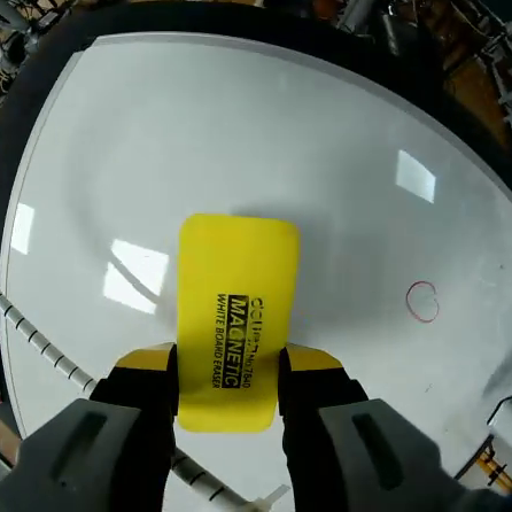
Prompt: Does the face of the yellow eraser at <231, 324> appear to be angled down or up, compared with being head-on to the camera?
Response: Down.

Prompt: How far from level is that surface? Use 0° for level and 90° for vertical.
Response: 6 deg.

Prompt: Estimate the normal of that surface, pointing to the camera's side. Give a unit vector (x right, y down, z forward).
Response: [0.16, 0.07, -0.98]

